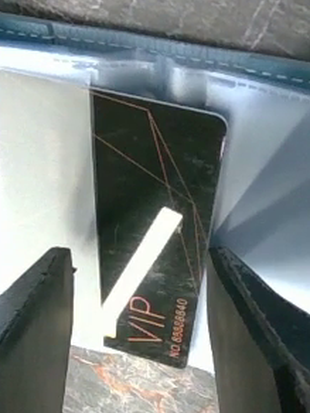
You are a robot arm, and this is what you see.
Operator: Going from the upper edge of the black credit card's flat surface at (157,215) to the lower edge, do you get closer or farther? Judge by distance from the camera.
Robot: farther
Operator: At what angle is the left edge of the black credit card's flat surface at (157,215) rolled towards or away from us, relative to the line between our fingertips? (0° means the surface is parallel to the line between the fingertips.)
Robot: away from us by 18°
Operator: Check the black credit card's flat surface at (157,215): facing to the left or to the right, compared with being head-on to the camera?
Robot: to the left
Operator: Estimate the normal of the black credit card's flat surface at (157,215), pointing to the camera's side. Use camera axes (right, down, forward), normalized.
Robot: x=-0.29, y=0.58, z=-0.76
